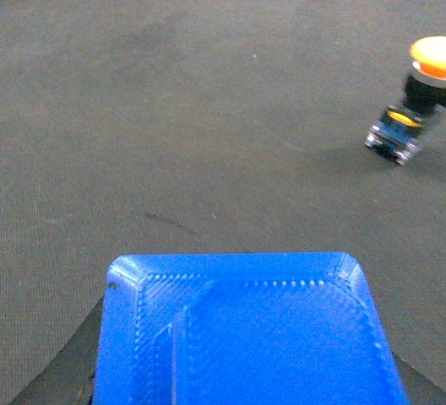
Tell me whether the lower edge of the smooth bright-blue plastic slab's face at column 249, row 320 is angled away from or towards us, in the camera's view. towards
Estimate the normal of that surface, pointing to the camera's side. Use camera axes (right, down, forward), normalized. [0.07, -0.58, -0.81]
